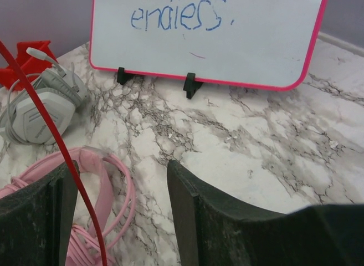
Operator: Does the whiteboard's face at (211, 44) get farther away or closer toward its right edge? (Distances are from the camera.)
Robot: closer
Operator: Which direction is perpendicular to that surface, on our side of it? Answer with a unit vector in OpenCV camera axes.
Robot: (-0.46, 0.12, -0.88)
